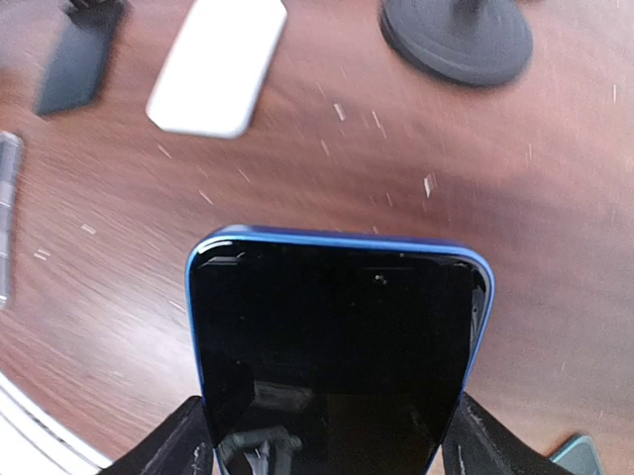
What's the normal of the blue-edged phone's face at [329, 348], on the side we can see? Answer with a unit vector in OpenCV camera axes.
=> (-0.03, 0.22, -0.98)
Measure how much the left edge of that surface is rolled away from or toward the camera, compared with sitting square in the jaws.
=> 0 deg
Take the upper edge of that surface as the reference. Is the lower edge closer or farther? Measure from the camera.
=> Farther
